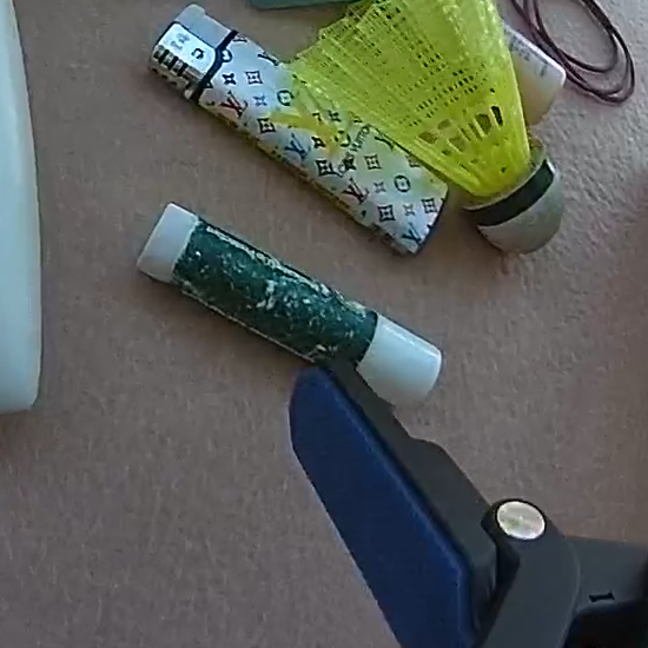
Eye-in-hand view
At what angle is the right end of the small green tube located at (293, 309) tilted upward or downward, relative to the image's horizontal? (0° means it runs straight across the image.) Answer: Downward by 28°
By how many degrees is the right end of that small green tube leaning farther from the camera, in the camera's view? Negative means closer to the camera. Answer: 12
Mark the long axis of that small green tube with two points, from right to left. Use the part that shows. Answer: (433, 384) and (151, 232)
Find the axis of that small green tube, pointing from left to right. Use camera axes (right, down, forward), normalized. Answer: [0.85, 0.46, 0.25]
